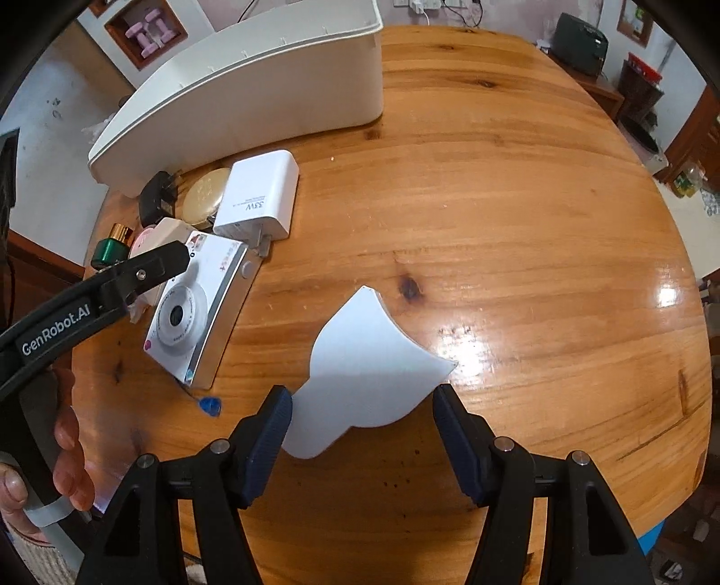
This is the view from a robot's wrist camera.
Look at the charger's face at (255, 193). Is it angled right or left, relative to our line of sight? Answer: left
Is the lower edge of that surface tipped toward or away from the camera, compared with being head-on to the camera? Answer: toward
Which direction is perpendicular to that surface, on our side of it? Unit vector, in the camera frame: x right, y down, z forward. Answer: [-0.17, -0.30, -0.94]
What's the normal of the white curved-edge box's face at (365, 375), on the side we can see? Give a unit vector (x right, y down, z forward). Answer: [-0.16, -0.40, -0.90]
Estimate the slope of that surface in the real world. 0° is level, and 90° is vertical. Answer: 5 degrees
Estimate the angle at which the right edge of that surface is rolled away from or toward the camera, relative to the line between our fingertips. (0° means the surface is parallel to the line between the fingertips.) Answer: toward by 9 degrees
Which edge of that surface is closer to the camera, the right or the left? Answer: right
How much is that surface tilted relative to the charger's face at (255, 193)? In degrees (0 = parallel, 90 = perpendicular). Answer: 6 degrees
